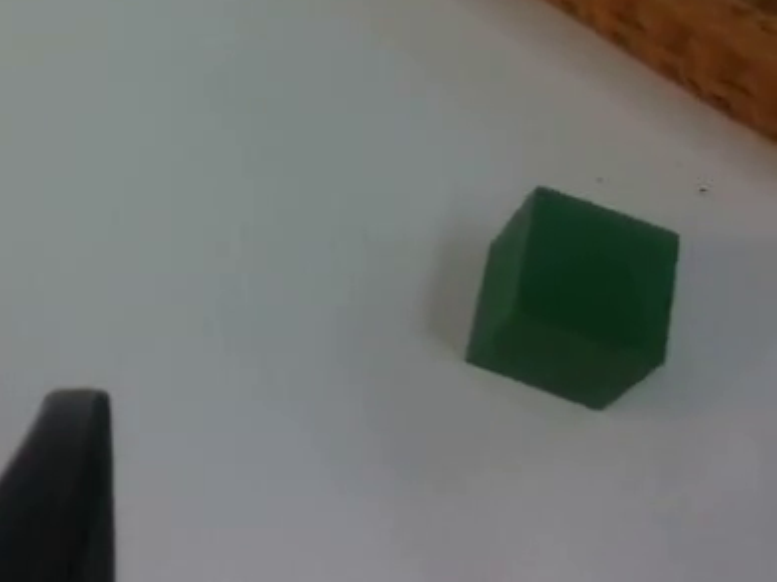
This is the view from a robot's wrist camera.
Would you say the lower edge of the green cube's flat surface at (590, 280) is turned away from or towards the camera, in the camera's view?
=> Towards the camera.
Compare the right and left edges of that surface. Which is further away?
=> The right edge.
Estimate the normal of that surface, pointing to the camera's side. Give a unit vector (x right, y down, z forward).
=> x=0.23, y=-0.40, z=-0.89
